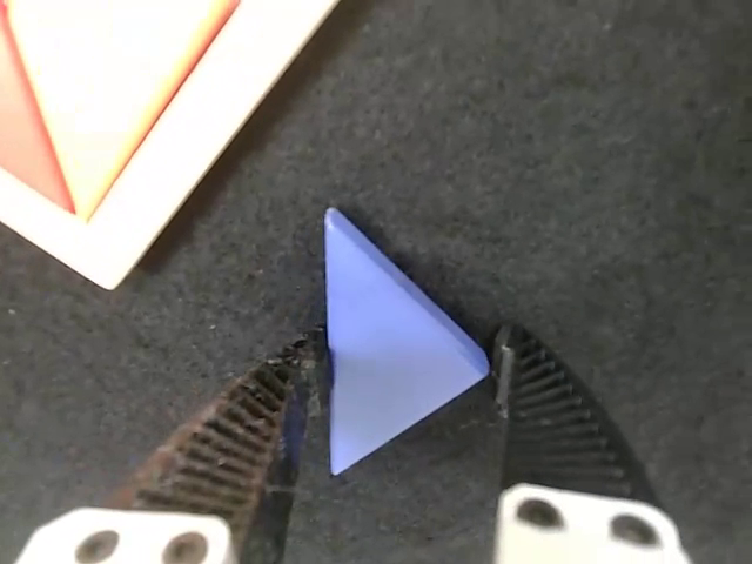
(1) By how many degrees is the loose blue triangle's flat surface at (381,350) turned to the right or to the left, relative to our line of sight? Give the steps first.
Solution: Normal (right, down, forward): (-0.13, 0.47, -0.87)
Result: left by 9°
